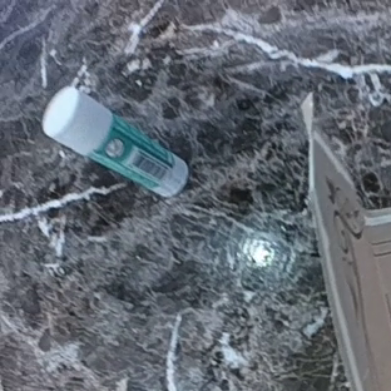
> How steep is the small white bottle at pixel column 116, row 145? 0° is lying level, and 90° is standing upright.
90°
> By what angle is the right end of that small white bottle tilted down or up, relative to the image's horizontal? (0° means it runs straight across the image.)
31° down
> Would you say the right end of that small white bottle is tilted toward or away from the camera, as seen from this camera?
away from the camera
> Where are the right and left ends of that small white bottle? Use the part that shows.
column 184, row 185 and column 48, row 104
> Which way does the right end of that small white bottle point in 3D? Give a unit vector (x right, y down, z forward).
x=0.56, y=0.33, z=0.76
